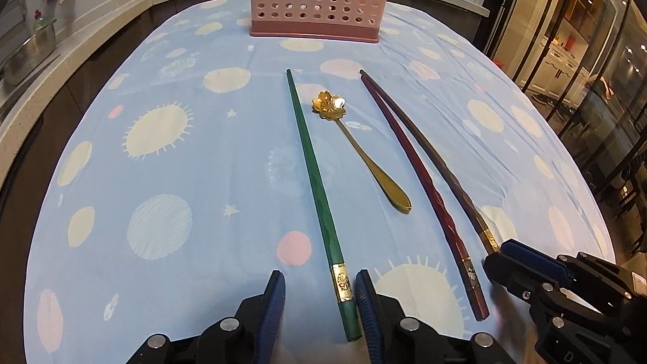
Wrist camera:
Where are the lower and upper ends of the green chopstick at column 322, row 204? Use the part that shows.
column 355, row 340 and column 287, row 69
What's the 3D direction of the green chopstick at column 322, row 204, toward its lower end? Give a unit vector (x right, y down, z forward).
(0.21, 0.78, -0.58)
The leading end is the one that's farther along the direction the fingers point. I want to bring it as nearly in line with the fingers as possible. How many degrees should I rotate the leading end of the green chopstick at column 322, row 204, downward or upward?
turn it down by 44°
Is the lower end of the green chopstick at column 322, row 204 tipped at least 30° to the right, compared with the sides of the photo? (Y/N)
N
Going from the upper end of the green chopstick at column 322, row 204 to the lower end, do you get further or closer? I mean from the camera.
closer
